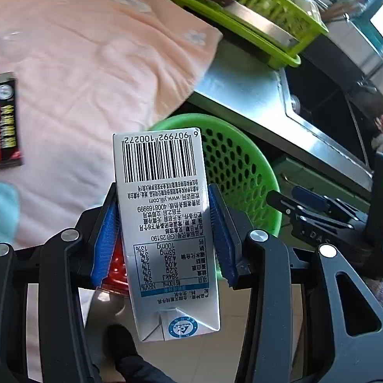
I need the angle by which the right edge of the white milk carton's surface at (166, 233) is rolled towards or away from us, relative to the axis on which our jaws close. 4 degrees away from us.
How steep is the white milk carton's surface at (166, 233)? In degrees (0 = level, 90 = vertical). 23 degrees.
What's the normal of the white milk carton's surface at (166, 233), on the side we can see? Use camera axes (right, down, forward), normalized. x=0.20, y=-0.05, z=-0.98
